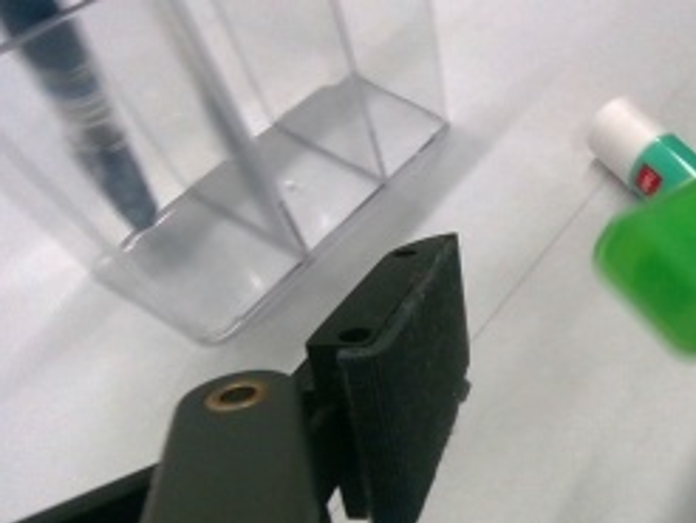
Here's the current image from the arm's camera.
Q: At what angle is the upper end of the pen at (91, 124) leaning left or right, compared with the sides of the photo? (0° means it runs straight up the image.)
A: left by 27 degrees
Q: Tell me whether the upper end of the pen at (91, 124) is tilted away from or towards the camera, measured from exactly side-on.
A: towards the camera
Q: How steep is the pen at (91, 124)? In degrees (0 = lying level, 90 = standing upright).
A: 80 degrees
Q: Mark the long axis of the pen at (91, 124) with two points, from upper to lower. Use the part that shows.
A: (26, 0) and (144, 228)
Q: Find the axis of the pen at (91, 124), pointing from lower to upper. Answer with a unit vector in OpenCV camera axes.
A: x=-0.09, y=-0.70, z=-0.71
